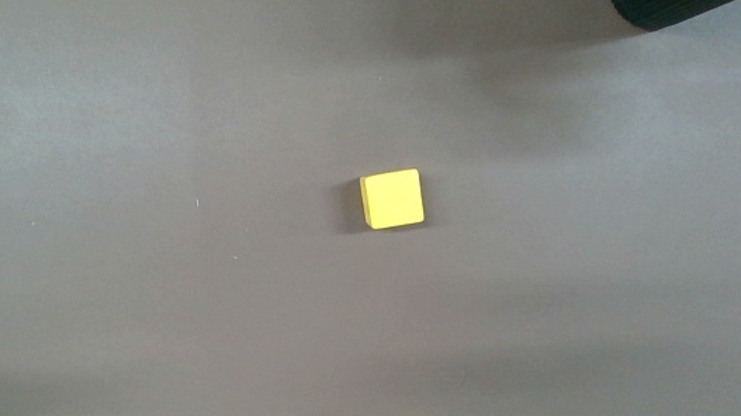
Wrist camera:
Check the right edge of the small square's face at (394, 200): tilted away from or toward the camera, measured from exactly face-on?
away
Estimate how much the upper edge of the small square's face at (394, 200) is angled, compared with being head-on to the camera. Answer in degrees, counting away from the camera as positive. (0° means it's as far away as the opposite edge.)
0
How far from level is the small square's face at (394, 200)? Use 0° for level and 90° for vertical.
2 degrees
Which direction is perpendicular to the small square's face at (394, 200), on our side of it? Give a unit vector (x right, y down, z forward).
x=0.13, y=0.02, z=-0.99
